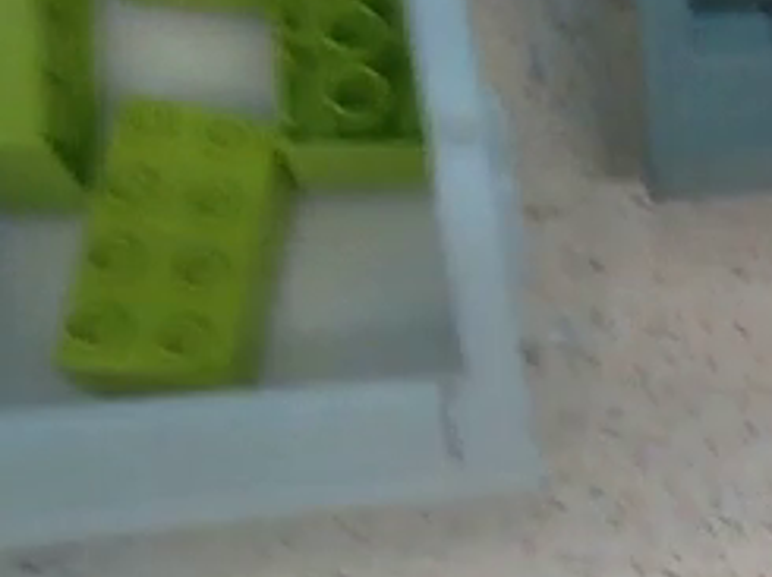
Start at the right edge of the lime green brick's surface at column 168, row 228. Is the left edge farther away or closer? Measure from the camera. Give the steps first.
Normal (right, down, forward): x=-0.14, y=-0.38, z=-0.91
Result: farther away
